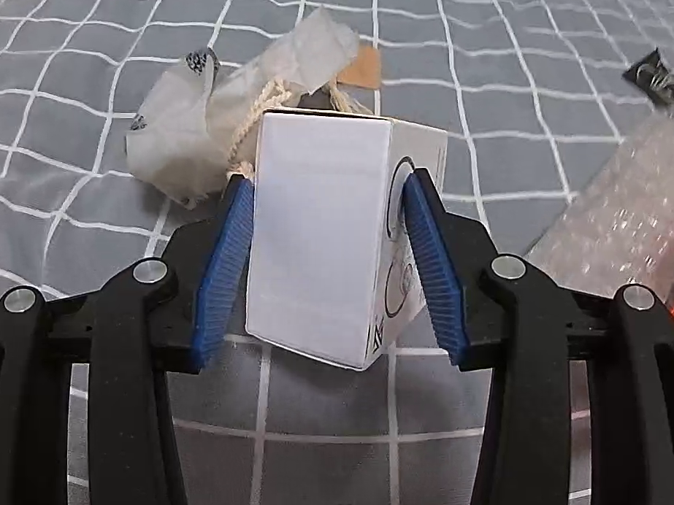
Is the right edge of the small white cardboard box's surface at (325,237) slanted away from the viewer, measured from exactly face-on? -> No.
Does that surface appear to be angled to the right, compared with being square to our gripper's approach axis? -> No.
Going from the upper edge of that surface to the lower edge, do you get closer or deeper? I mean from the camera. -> Deeper.
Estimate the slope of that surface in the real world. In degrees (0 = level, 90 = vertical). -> 48°.
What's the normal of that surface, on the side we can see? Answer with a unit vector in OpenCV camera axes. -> (-0.37, 0.24, -0.90)
